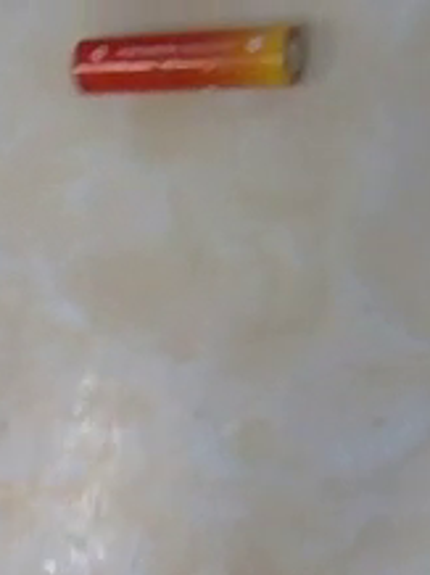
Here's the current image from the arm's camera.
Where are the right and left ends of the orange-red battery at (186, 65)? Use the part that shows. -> (303, 65) and (72, 65)
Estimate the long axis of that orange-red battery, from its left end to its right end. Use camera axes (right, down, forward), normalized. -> [0.92, 0.10, -0.37]
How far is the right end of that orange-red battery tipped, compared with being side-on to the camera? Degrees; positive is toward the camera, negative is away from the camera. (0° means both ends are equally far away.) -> 24
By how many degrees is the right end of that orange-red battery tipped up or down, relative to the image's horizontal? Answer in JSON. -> {"direction": "none", "degrees": 0}
